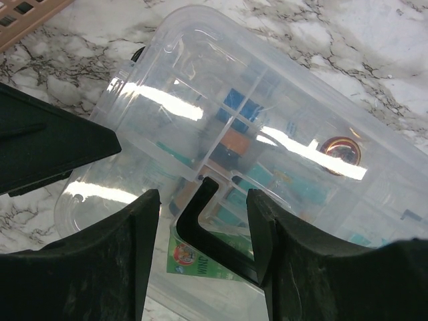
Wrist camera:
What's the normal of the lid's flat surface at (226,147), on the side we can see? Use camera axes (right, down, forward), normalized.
[-0.02, 0.16, -0.99]
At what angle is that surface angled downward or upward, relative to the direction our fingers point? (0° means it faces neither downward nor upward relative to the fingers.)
upward by 41°
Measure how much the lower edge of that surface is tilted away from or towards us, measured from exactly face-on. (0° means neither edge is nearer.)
away from us by 6°
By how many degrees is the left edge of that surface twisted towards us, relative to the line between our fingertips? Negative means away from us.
-2
